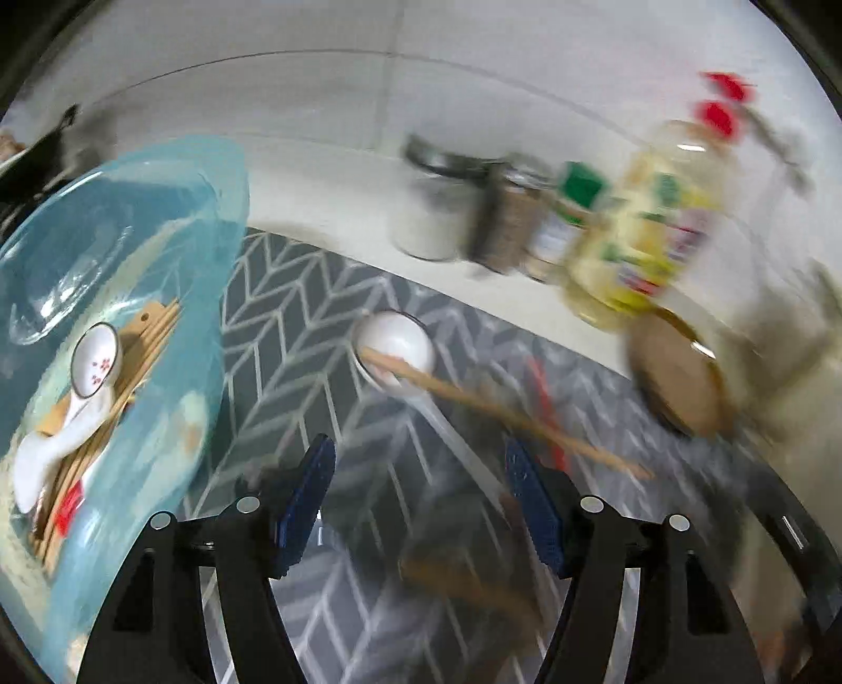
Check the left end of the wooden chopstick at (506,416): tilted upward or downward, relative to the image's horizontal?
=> Up
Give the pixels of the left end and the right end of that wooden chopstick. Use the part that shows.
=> (359,350) and (652,477)
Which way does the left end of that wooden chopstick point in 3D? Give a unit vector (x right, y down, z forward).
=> [-0.91, -0.40, 0.07]
